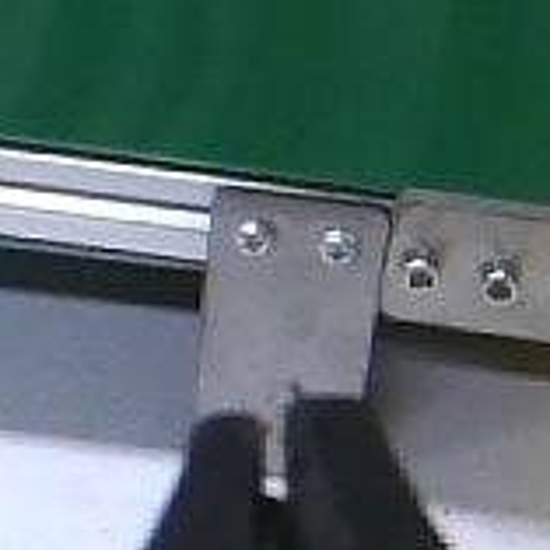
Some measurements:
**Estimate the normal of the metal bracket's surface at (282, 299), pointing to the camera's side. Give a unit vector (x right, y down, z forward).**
(-0.08, 0.59, -0.81)

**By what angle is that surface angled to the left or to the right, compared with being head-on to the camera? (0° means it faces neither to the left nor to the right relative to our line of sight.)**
6° left

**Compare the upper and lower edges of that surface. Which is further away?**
Lower

